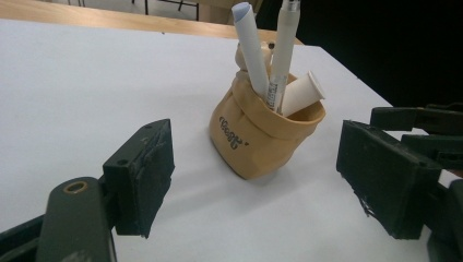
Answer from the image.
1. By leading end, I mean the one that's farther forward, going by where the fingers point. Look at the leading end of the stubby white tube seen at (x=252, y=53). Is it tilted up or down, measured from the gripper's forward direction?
Down.
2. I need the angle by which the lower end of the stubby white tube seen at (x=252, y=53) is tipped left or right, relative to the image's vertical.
14 degrees right.
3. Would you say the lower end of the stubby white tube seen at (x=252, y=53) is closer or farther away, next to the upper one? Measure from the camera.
Farther away.
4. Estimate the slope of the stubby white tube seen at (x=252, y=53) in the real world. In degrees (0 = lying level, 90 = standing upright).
54 degrees.
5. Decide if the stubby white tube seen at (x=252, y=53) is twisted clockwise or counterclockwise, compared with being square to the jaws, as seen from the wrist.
Counterclockwise.
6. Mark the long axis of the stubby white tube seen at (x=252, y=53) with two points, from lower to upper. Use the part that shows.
(x=264, y=98) and (x=239, y=3)
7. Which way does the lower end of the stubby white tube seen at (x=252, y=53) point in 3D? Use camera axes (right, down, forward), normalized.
[0.29, 0.65, 0.70]
